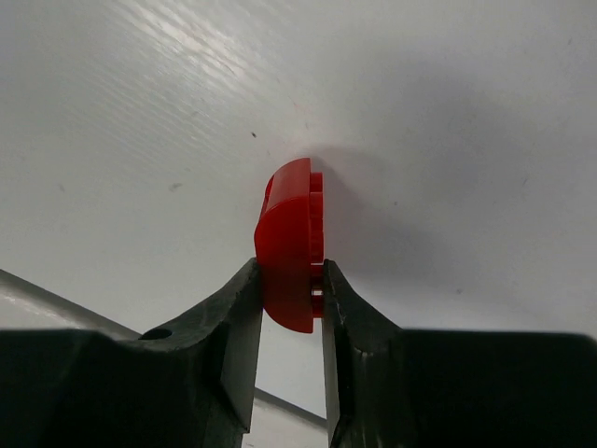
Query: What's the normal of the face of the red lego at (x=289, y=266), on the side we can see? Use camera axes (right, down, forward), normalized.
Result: (-0.09, 0.50, -0.86)
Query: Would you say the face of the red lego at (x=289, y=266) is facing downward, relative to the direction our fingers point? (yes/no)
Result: no
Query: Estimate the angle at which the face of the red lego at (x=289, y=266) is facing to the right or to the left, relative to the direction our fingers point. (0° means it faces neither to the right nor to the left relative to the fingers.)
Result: 4 degrees left
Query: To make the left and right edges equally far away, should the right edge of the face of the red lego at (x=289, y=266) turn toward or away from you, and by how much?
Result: turn it 8 degrees away from me
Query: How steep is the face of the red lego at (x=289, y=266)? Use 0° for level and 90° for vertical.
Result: 1 degree
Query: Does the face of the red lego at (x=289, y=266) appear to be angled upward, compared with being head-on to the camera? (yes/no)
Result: no
